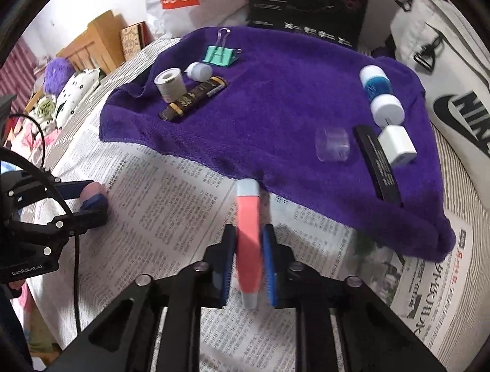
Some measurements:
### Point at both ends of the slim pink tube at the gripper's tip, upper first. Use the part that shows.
(248, 178) and (249, 308)

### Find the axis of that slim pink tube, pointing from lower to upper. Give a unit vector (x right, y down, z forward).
[0.00, -0.92, 0.39]

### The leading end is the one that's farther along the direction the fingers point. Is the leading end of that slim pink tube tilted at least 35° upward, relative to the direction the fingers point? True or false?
true

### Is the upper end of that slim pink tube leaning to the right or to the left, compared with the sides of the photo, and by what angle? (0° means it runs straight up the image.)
left by 1°

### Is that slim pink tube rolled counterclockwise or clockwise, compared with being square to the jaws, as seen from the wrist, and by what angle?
CCW by 1°

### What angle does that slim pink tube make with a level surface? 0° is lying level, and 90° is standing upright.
1°

